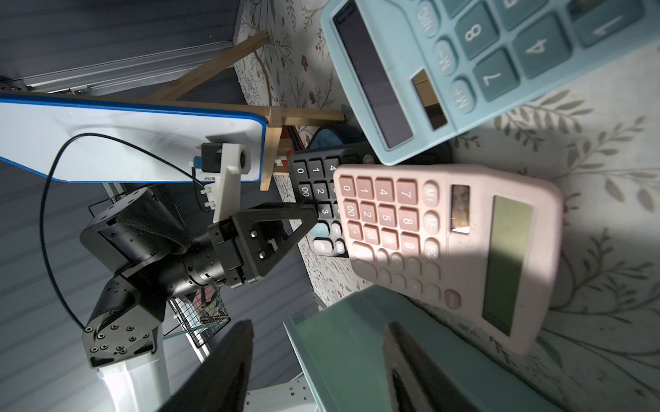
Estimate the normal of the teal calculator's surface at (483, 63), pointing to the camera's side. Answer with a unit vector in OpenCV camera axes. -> [-0.77, 0.44, -0.47]
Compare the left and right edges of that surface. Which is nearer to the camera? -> The right edge.
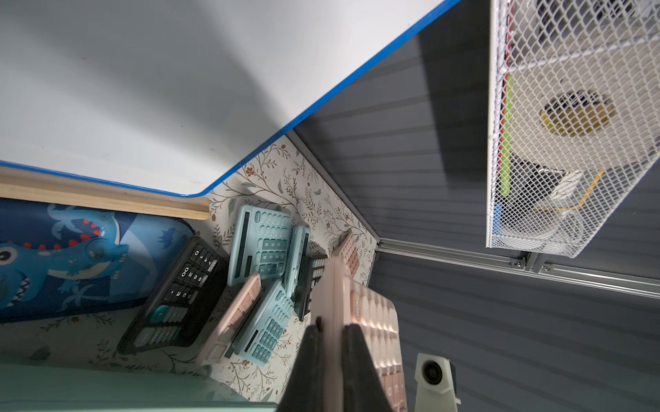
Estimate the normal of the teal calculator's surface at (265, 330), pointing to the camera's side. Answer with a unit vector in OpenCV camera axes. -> [0.88, 0.24, -0.40]
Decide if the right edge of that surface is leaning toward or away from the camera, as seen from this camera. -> Away from the camera.
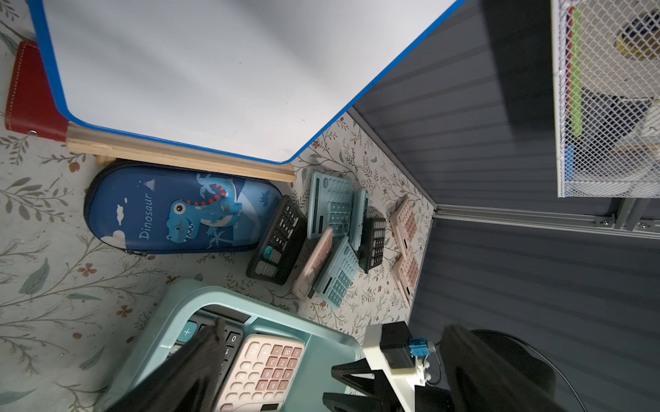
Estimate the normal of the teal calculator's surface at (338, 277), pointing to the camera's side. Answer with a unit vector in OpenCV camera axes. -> [0.80, 0.25, -0.54]
